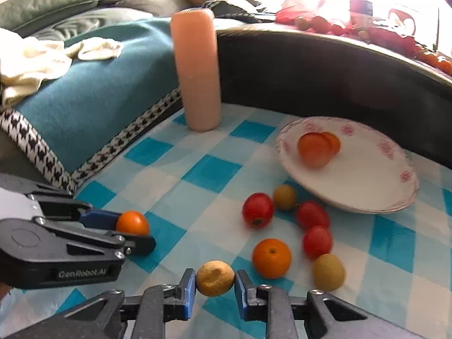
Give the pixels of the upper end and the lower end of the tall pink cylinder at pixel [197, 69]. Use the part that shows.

[190, 9] and [204, 131]

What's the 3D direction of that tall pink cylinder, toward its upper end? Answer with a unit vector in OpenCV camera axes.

[-0.04, -0.78, -0.63]

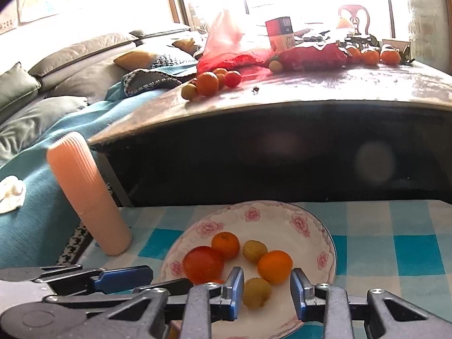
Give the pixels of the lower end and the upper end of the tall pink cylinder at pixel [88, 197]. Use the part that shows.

[123, 252] and [60, 138]

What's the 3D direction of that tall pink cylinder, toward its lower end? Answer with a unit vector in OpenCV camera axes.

[0.21, 0.86, 0.47]

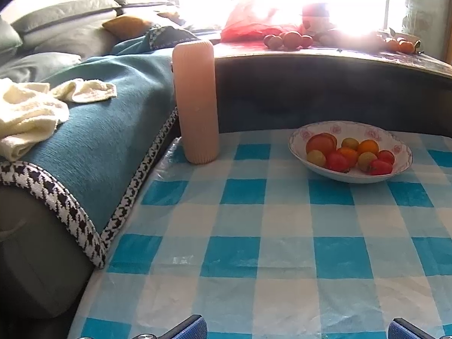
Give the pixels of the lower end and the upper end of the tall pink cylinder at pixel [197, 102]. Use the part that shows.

[203, 163] and [193, 41]

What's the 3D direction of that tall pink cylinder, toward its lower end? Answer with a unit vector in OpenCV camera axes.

[0.08, 0.87, 0.49]

